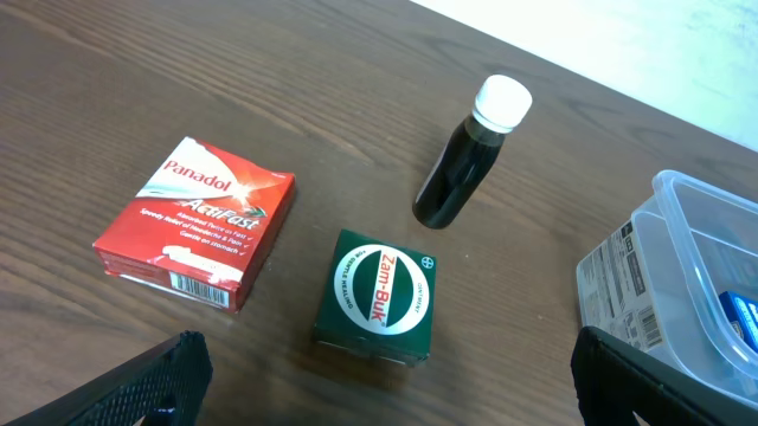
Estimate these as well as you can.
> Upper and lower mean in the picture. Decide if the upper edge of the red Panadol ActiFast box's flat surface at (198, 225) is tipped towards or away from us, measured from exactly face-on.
Away.
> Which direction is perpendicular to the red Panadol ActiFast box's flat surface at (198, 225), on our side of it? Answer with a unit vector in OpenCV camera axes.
x=0.28, y=-0.59, z=-0.75
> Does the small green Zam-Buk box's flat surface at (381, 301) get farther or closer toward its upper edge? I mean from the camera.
Farther.
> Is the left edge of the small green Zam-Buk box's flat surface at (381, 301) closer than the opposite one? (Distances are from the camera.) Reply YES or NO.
YES
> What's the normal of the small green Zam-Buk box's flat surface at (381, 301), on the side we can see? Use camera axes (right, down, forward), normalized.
x=0.28, y=-0.57, z=-0.77
